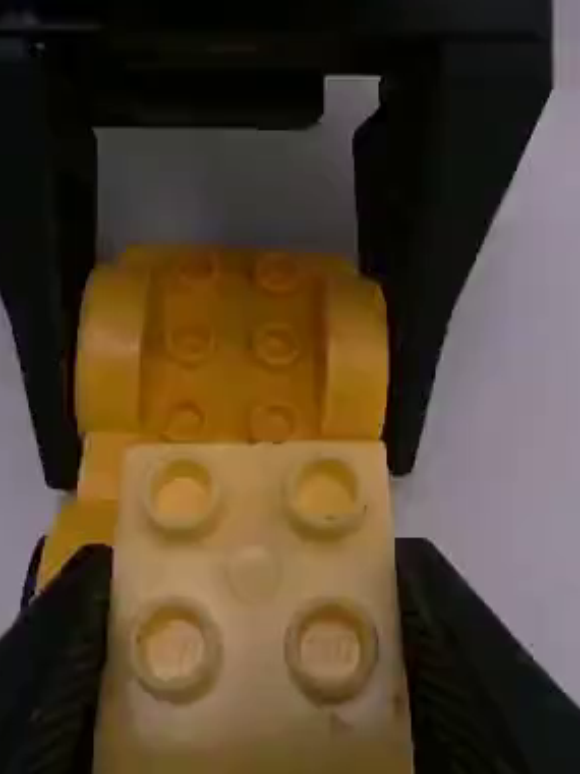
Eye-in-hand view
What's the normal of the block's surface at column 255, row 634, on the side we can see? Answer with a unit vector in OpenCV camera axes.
(0.03, -0.43, -0.90)
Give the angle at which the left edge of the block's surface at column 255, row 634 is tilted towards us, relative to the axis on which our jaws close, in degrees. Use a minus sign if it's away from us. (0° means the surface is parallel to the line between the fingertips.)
1
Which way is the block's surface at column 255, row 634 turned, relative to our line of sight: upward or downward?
Up
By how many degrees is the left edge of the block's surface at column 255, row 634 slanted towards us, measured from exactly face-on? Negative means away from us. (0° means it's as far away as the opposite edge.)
0
